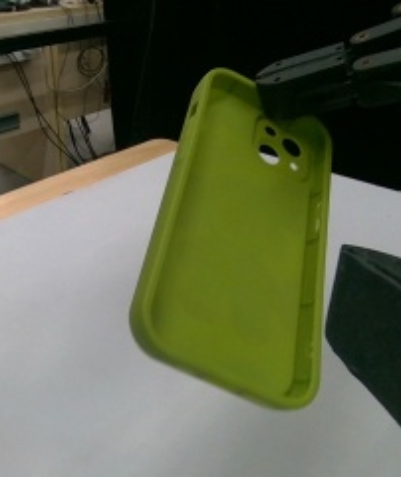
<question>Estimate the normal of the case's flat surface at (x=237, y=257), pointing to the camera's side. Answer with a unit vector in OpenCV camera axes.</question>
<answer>x=0.56, y=-0.37, z=-0.74</answer>
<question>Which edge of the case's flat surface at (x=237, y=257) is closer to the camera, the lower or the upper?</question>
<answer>Lower.</answer>
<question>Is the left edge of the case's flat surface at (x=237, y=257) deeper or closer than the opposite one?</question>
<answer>Closer.</answer>
